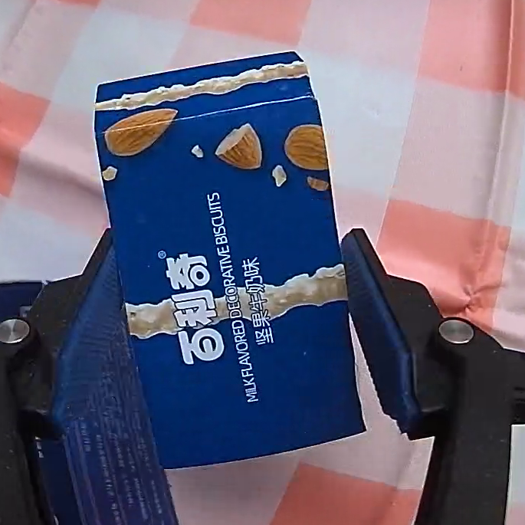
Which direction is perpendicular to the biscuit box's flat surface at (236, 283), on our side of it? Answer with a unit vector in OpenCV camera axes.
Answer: x=0.07, y=0.15, z=-0.99
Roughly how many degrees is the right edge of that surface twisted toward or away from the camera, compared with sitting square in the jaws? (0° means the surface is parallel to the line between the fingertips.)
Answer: Away by 1°
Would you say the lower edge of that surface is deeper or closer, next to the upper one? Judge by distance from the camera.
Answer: Deeper
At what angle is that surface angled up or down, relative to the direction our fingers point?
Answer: Up by 23°
